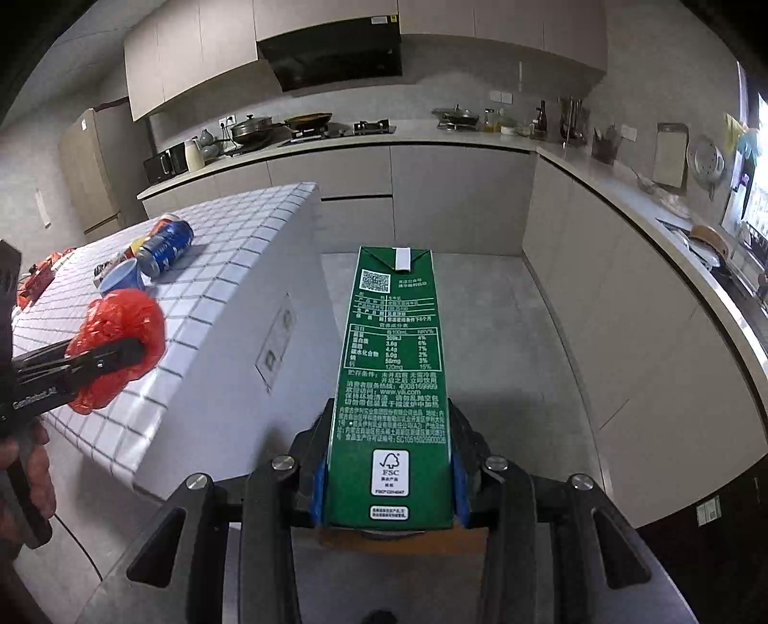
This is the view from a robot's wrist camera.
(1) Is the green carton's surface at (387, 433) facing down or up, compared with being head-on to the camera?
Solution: up
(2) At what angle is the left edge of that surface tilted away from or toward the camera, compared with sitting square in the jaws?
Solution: 4 degrees toward
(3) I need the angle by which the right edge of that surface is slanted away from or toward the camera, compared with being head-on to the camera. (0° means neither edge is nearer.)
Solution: 5 degrees away
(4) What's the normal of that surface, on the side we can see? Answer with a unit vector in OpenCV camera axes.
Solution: x=0.07, y=-0.67, z=-0.74
